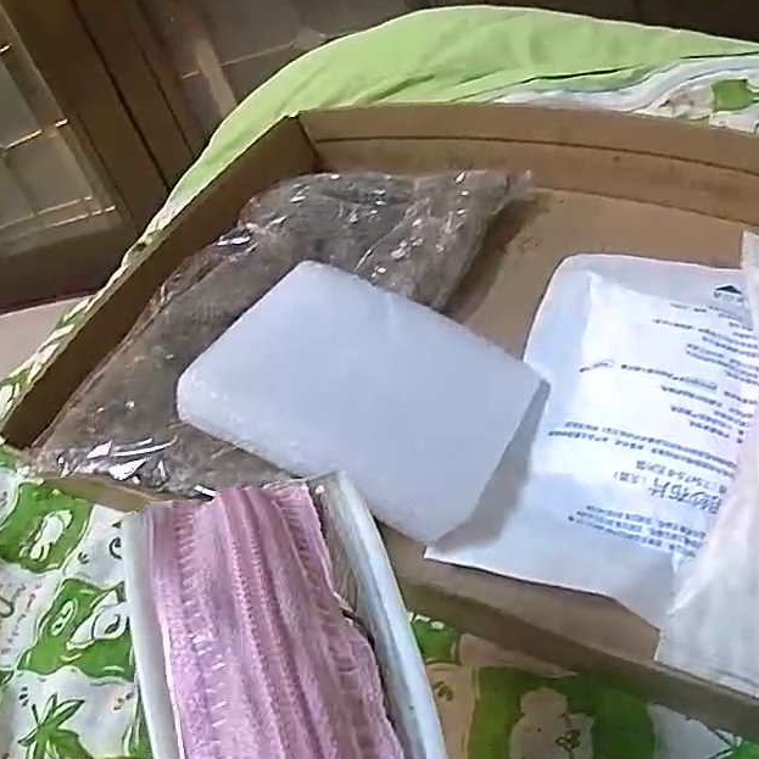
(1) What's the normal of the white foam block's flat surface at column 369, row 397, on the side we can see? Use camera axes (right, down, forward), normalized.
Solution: (0.17, -0.64, -0.75)
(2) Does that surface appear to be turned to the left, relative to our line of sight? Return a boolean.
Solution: false
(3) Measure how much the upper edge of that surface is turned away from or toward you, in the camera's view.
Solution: 39° away
